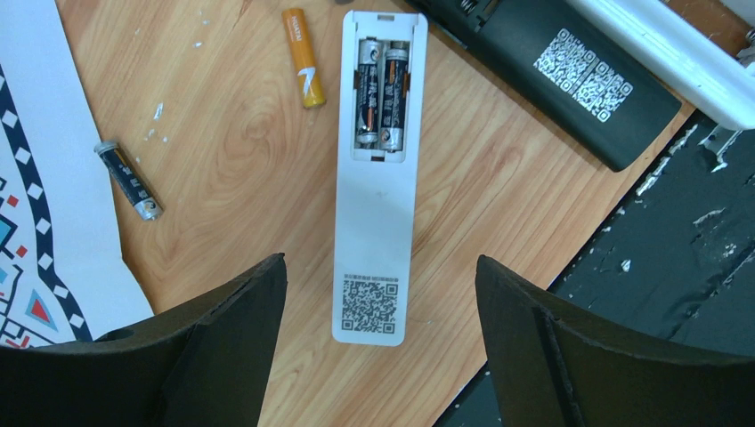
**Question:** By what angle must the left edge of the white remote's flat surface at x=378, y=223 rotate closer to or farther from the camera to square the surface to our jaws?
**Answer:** turn it 2 degrees closer to the camera

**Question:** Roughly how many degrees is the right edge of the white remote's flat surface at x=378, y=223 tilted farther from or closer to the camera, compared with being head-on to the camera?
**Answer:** 3 degrees closer

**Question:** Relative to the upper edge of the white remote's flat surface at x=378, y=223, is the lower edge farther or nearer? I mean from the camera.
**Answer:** farther

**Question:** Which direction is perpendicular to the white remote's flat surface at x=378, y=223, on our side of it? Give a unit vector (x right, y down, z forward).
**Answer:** x=-0.05, y=0.17, z=-0.98

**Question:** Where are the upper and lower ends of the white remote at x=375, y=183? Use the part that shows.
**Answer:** x=388, y=11 and x=363, y=344

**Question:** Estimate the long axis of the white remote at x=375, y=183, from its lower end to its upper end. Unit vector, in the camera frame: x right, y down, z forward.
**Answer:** x=0.08, y=-0.98, z=-0.16

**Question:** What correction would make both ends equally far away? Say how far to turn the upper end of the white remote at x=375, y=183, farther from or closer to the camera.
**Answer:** turn it 6 degrees farther from the camera

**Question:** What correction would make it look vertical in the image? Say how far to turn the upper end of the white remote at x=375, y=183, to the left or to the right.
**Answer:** turn it 4 degrees left

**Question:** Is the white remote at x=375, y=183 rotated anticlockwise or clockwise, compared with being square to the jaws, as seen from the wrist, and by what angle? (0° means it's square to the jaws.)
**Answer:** 5 degrees clockwise

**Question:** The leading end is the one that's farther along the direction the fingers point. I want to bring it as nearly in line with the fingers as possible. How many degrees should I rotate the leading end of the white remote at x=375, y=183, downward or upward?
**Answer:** turn it 49 degrees down

